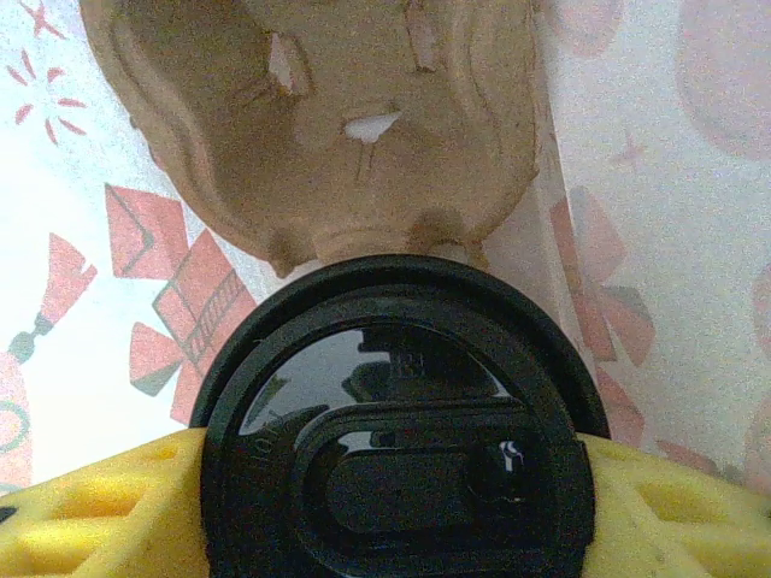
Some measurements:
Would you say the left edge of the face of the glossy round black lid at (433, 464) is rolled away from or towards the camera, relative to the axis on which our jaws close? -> away
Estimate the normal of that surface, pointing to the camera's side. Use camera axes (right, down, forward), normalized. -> [-0.14, -0.16, -0.98]
